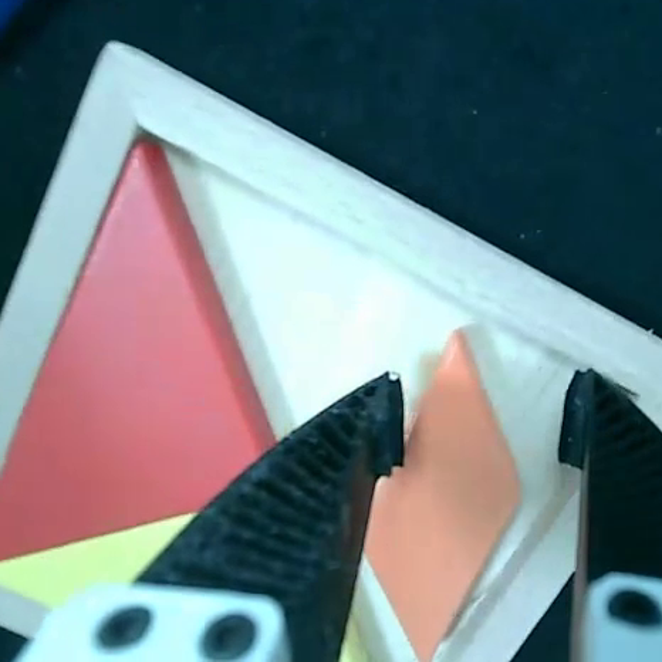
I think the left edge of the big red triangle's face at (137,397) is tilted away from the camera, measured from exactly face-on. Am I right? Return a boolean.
True
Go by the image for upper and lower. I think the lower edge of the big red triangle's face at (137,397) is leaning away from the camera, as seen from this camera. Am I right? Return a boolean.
True
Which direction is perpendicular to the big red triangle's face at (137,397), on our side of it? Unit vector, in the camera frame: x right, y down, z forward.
(-0.14, 0.30, -0.94)
